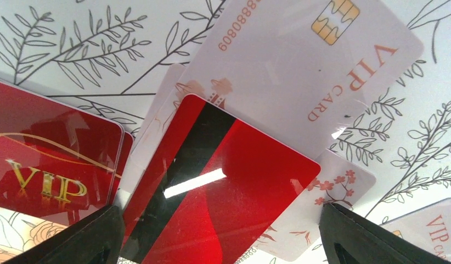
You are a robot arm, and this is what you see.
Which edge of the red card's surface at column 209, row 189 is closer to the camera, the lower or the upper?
The upper edge
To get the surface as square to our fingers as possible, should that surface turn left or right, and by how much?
Turn it 1 deg left
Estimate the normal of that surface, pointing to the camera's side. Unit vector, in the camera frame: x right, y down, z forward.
(0.01, 0.39, -0.92)
